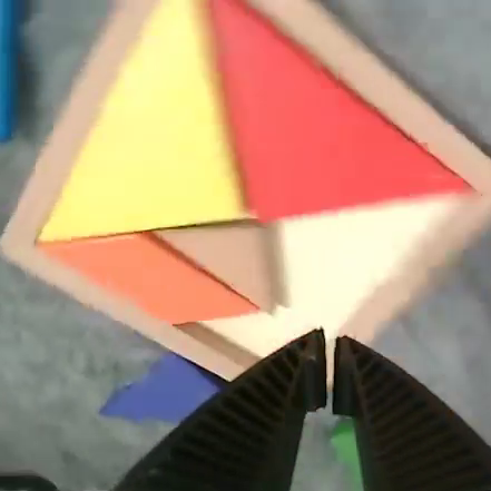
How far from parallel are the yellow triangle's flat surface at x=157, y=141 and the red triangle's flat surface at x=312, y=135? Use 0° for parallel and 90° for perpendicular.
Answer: 5 degrees
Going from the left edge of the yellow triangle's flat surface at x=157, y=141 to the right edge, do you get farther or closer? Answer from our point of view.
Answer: closer
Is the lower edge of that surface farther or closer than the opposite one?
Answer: farther
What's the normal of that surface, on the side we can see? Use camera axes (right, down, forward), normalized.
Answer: [-0.24, 0.38, -0.89]
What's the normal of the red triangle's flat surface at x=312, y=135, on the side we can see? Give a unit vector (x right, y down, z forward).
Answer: [-0.17, 0.42, -0.89]
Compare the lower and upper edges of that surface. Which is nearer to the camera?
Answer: upper
